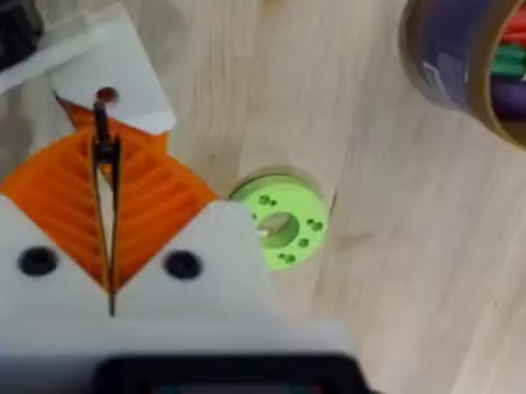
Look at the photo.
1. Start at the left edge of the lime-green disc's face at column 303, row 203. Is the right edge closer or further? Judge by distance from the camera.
further
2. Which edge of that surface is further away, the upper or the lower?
lower
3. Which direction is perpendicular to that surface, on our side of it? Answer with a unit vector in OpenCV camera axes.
x=0.33, y=0.49, z=-0.80
